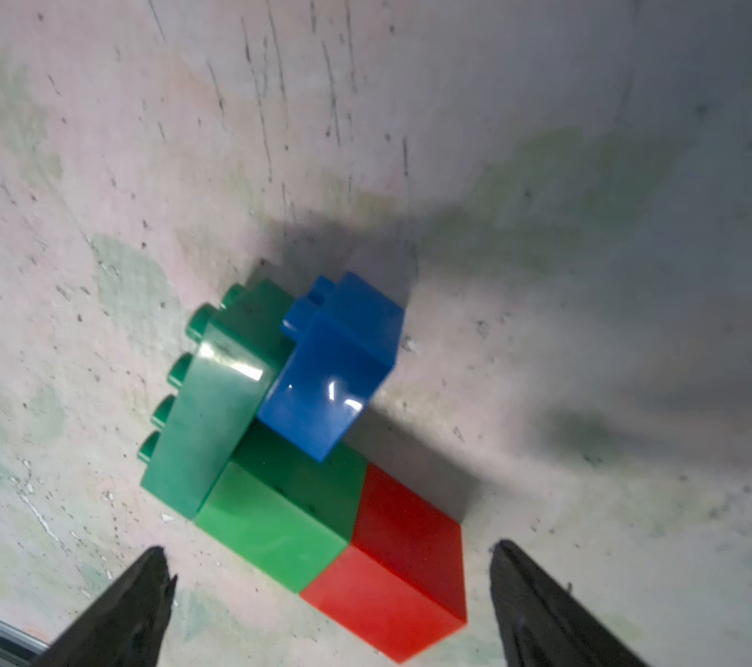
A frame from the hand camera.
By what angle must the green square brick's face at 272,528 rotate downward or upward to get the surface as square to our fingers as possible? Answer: turn it 1° downward
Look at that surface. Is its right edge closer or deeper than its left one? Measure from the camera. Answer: closer
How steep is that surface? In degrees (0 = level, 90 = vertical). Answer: 2°
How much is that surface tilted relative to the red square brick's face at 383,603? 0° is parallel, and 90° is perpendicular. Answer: 2°
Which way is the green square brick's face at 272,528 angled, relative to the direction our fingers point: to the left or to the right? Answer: to the left
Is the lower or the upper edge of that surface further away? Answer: the lower edge
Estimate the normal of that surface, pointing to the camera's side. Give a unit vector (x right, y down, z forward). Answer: [-0.08, 0.40, -0.91]
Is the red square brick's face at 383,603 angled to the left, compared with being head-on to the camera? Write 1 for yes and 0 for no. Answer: 1
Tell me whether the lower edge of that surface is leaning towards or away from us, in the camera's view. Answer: away from us
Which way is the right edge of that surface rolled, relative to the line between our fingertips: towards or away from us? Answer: towards us
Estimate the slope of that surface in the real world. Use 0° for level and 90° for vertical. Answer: 1°
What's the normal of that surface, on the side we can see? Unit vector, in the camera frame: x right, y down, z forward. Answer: [-0.11, 0.39, -0.91]
